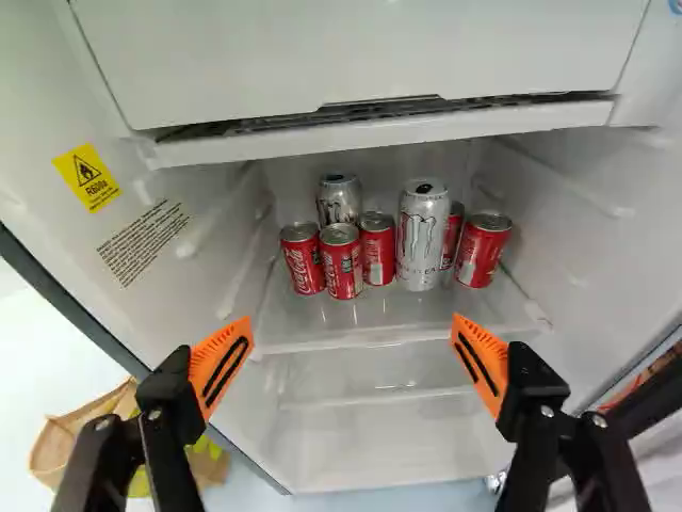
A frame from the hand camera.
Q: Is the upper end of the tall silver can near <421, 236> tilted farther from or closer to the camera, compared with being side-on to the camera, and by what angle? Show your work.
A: Ends: upper <428, 178>; lower <415, 291>
Axis, lower to upper (right, down, forward): x=-0.09, y=-0.82, z=-0.56
Result: Closer by 32°.
